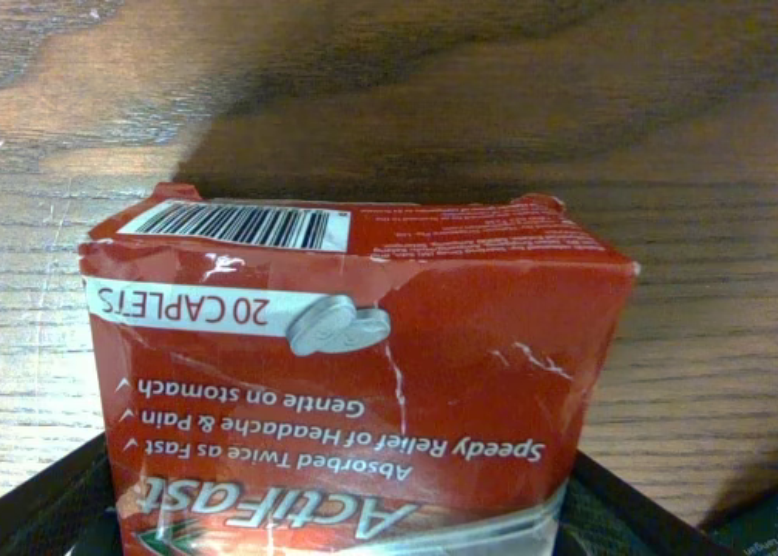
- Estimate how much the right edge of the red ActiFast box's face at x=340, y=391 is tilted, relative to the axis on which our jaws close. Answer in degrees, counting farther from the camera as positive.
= -2
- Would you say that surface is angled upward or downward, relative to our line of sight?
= down
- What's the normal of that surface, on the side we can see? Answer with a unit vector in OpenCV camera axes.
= [0.07, 0.28, -0.96]
